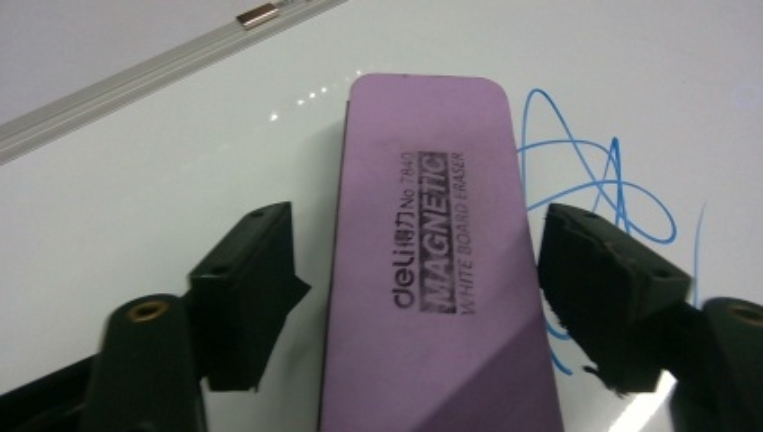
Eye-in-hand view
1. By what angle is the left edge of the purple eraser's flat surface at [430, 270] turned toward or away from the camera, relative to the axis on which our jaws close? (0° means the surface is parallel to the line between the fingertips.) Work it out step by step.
Normal (right, down, forward): [0.04, -0.49, -0.87]
Line between the fingertips: [1.00, 0.00, 0.00]
Result: 2 deg toward
